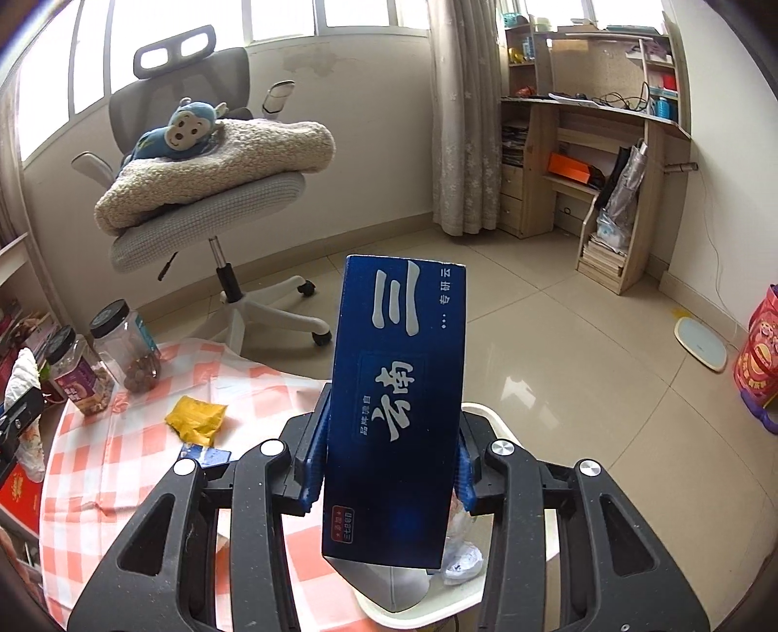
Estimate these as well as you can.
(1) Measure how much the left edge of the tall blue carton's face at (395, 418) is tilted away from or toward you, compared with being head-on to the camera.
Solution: 1° away
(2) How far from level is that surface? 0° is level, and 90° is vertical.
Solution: 42°
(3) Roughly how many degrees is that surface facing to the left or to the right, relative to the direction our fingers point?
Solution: 2° left
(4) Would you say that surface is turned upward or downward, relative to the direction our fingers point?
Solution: up
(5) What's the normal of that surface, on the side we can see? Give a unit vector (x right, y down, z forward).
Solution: x=-0.04, y=-0.19, z=-0.98
